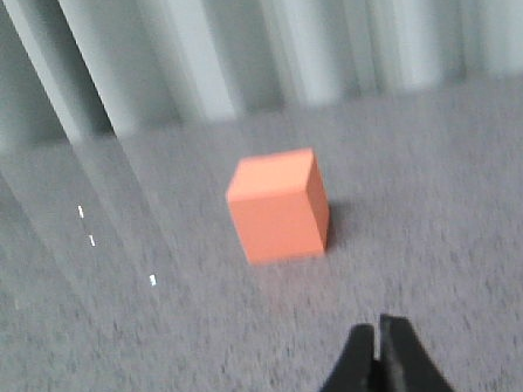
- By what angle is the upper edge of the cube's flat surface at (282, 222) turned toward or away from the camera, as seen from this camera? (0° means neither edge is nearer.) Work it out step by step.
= Normal (right, down, forward): (-0.15, 0.54, -0.83)
Result: 35 degrees toward
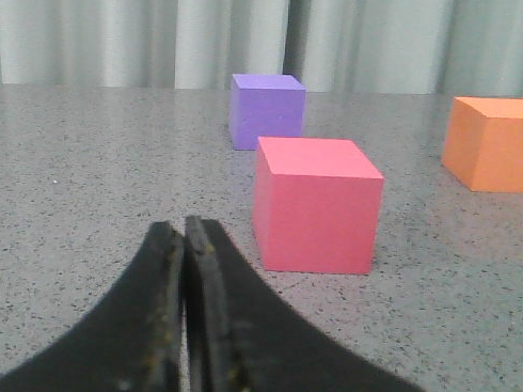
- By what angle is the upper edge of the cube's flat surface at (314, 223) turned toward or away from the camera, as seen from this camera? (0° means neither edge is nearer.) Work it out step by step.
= Normal (right, down, forward): (0.09, 0.43, -0.90)
Result: 29 degrees toward
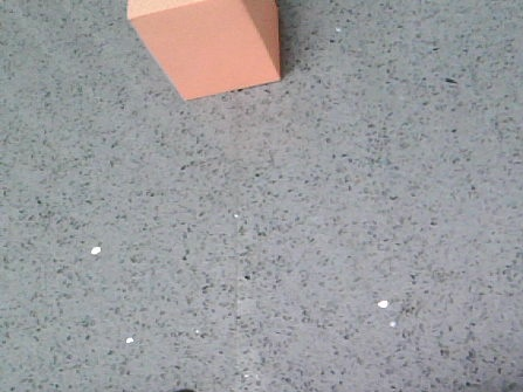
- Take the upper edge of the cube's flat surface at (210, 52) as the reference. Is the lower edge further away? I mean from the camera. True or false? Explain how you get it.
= Normal (right, down, forward): (0.02, 0.84, -0.54)
Result: True
